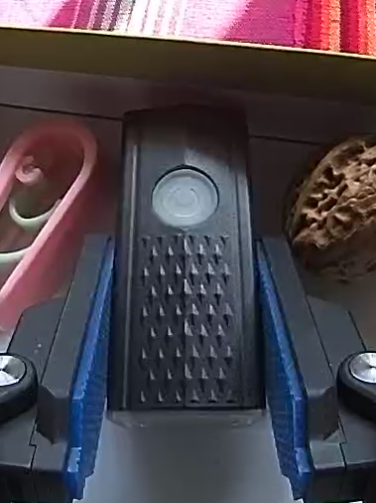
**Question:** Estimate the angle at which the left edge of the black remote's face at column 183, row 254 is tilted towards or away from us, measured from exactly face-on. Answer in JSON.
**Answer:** {"direction": "away", "degrees": 7}

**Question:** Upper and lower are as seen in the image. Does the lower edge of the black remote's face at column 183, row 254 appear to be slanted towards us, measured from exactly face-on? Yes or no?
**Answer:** yes

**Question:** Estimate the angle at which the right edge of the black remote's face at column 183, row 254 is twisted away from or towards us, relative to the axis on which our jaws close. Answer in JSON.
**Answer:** {"direction": "towards", "degrees": 7}

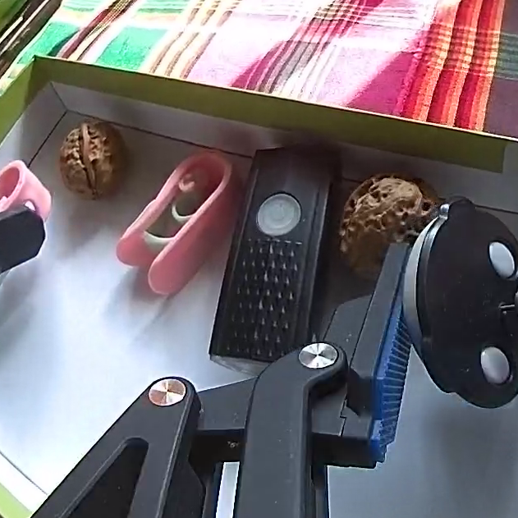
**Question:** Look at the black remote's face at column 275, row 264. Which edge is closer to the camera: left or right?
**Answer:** the right edge

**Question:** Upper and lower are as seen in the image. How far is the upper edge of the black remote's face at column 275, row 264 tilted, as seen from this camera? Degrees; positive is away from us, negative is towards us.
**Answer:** 25

